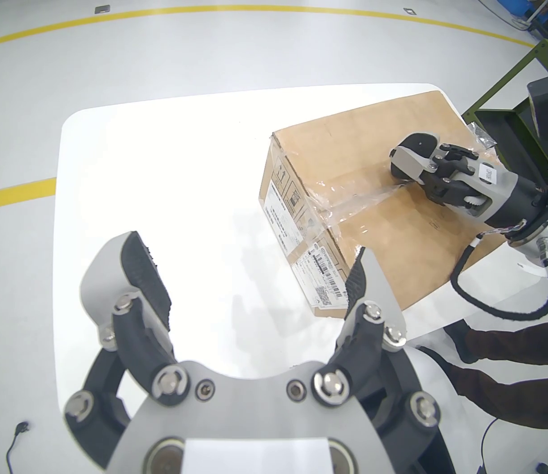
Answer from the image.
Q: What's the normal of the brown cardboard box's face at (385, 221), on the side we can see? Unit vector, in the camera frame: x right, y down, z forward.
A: [0.19, -0.31, -0.93]
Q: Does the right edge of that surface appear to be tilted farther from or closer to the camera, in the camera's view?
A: Farther from the camera.
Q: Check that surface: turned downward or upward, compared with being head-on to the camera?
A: Upward.
